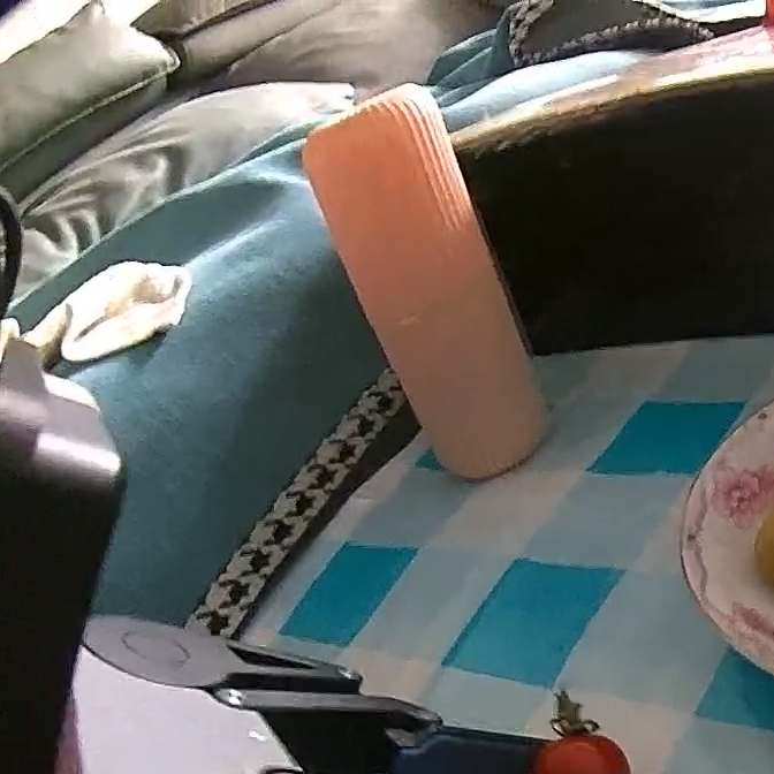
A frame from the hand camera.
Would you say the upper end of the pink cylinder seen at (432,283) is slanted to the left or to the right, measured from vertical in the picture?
left

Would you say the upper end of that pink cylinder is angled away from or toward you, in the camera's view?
toward

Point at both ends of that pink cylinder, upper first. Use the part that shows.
(360,103) and (513,466)

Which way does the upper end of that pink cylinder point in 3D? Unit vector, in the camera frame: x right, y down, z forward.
[-0.46, -0.82, -0.33]

